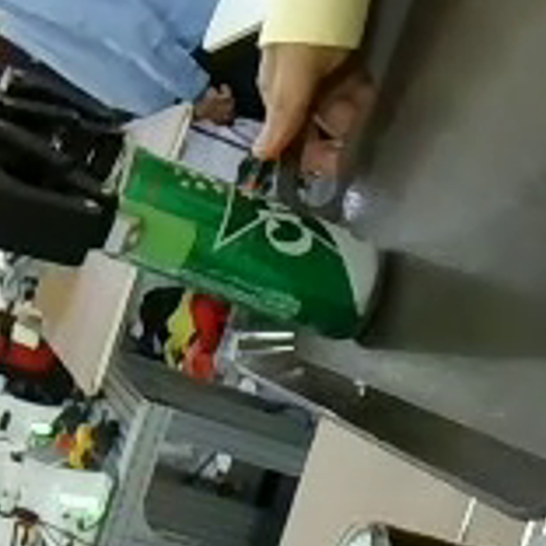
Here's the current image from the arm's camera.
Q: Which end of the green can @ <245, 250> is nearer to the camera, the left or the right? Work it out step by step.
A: Ends: left <116, 197>; right <373, 303>
Axis, right to left (right, down, forward): x=-0.82, y=-0.34, z=-0.46
Result: Left.
